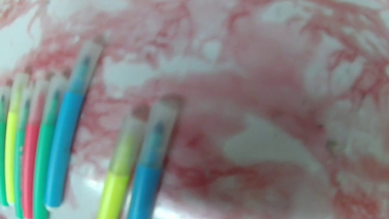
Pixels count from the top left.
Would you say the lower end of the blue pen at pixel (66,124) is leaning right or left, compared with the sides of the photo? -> Left
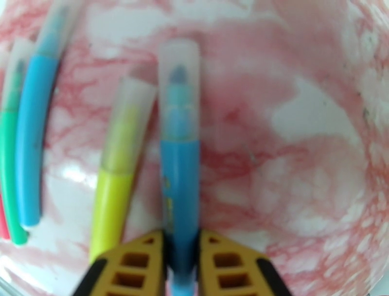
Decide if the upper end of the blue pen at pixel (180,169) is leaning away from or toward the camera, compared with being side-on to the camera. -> Toward the camera
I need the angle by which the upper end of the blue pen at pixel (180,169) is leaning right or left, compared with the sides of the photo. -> 0°
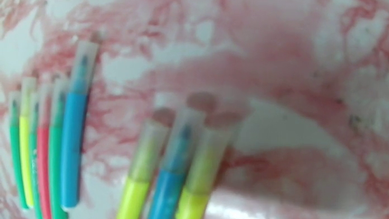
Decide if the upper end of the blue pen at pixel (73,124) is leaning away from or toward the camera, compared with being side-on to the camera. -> Toward the camera
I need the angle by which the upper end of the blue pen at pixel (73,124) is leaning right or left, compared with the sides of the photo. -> 7° right
